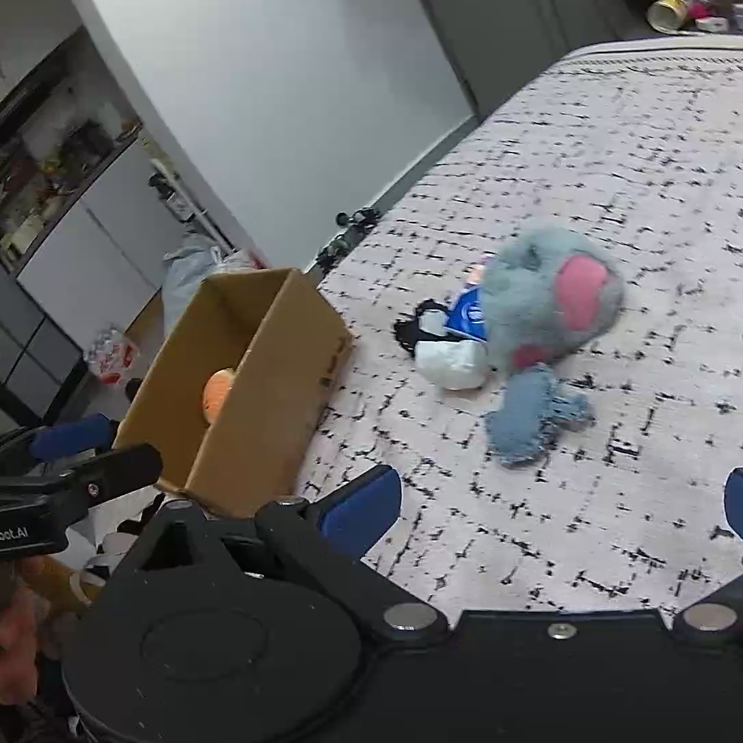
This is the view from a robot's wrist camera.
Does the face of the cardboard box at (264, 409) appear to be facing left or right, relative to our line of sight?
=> Right.
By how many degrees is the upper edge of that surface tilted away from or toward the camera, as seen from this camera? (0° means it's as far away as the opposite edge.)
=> Toward the camera by 6 degrees.
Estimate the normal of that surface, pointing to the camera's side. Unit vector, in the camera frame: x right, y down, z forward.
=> x=0.75, y=0.04, z=-0.66
